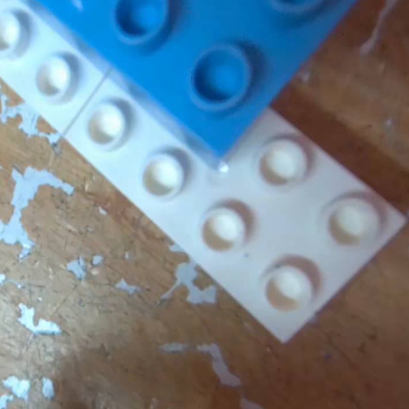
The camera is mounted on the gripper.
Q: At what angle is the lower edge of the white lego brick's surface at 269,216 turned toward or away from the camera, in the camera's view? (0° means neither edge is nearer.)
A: 0°.
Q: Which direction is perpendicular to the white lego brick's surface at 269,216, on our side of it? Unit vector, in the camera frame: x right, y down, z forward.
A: (0.03, -0.02, -1.00)
